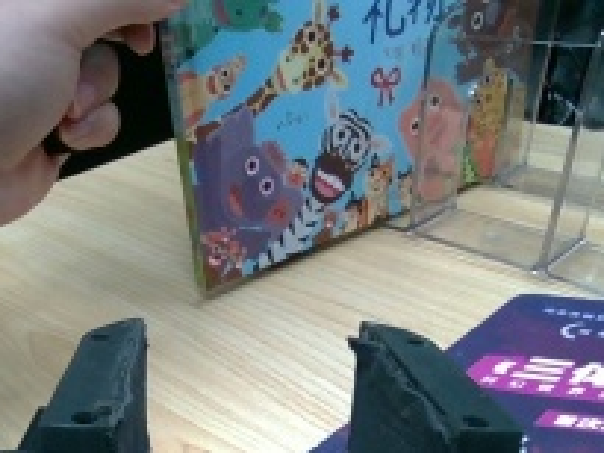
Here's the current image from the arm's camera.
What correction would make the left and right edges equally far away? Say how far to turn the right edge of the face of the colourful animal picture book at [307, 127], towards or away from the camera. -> Turn it 42 deg towards the camera
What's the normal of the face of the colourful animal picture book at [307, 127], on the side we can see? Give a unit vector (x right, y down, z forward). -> [0.66, 0.17, -0.73]
